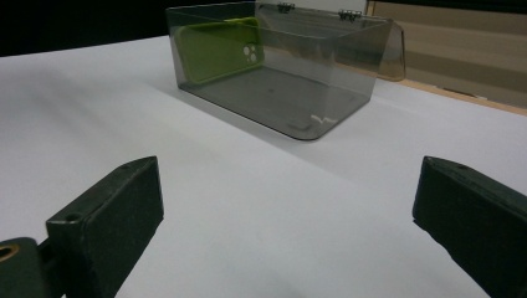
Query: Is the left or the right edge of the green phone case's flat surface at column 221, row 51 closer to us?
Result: Right
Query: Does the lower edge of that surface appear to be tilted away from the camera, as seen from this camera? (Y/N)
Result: Y
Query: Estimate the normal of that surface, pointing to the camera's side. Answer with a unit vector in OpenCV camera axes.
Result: [-0.65, 0.42, -0.64]
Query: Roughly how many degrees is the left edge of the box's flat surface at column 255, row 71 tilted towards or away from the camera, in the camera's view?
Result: 42 degrees away
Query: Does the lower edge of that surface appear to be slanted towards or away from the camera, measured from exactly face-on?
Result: Away
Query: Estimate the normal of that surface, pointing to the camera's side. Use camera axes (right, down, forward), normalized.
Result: [-0.63, 0.42, -0.65]
